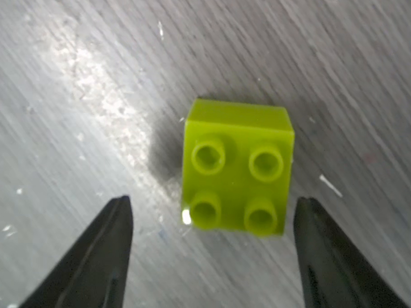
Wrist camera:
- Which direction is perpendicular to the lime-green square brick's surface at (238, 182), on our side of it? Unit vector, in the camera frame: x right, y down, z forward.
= x=-0.10, y=0.40, z=-0.91
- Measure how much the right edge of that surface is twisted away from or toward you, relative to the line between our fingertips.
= 3° toward
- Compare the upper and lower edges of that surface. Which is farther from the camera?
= lower
